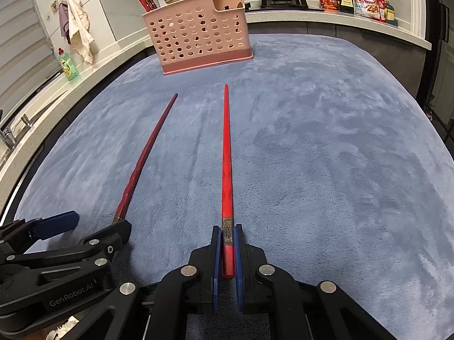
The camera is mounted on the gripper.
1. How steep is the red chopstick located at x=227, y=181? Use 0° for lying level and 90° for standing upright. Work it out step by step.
Ends: upper x=226, y=84; lower x=228, y=278
Axis, lower to upper (right, down, forward): [-0.01, -0.75, 0.66]
Up: [-0.19, -0.63, -0.75]
Result: 1 deg.
